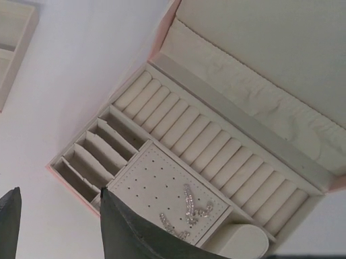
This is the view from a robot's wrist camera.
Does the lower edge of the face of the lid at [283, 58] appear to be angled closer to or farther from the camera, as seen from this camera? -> Farther
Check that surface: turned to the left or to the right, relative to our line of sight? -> Left
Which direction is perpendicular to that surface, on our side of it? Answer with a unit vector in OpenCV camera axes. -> x=-0.56, y=0.63, z=-0.54
